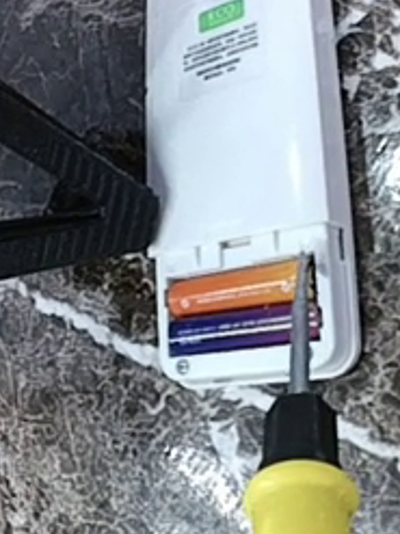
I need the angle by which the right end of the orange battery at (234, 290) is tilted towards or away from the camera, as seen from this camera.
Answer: 32° towards.
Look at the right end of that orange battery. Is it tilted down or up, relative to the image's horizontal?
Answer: Up.
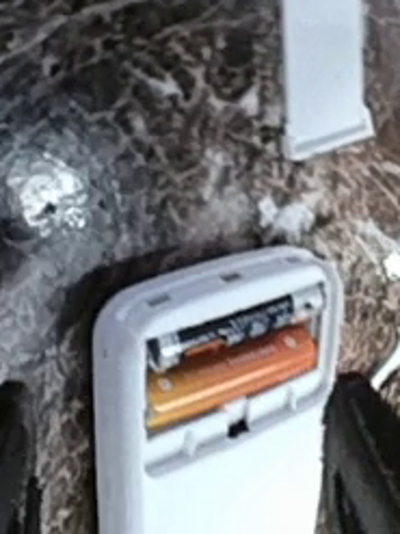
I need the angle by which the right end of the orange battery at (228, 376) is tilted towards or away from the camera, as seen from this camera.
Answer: 35° away.
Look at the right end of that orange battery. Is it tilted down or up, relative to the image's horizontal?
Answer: Up.
